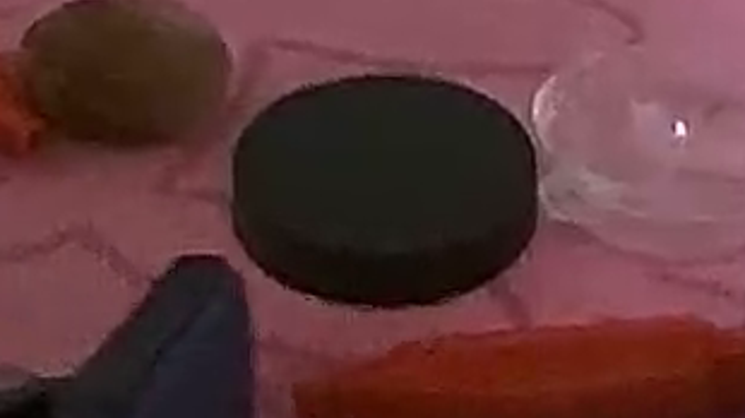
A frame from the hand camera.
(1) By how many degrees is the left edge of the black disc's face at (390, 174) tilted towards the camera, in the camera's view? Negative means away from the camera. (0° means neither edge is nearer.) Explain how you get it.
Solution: Normal (right, down, forward): x=-0.06, y=-0.75, z=-0.65
Result: -5
